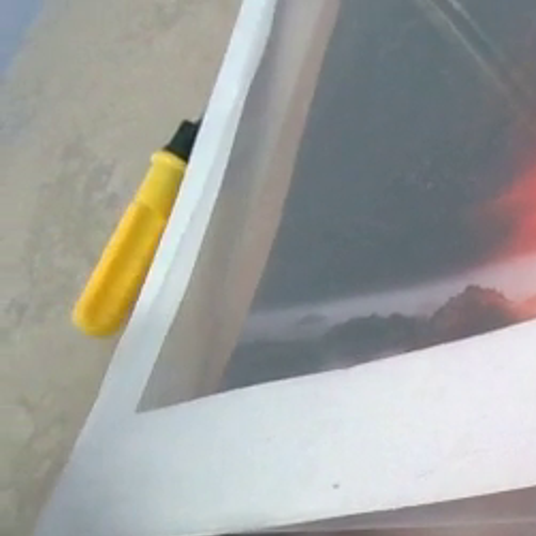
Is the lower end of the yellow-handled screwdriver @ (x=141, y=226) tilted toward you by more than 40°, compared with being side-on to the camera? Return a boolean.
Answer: False
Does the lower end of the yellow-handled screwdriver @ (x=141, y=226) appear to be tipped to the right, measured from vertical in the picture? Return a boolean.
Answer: False
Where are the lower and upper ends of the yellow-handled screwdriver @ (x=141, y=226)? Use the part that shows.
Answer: (x=92, y=335) and (x=191, y=117)
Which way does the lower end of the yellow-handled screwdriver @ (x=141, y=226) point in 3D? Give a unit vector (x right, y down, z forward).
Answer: (-0.38, 0.88, -0.28)
